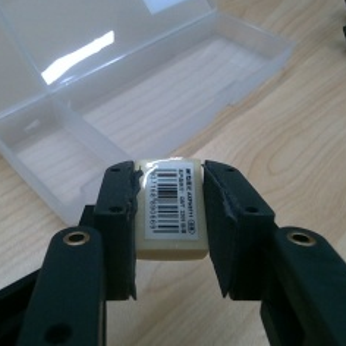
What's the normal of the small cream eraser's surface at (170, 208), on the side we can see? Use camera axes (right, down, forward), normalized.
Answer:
x=0.09, y=-0.59, z=-0.81
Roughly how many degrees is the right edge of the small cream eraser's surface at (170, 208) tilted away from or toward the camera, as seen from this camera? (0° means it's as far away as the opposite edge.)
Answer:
6 deg away
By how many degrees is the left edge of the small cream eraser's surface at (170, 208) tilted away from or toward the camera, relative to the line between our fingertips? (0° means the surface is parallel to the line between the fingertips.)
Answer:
0 deg
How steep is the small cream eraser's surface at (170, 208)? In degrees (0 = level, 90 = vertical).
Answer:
3 deg
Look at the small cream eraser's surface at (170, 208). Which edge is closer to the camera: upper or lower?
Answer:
lower
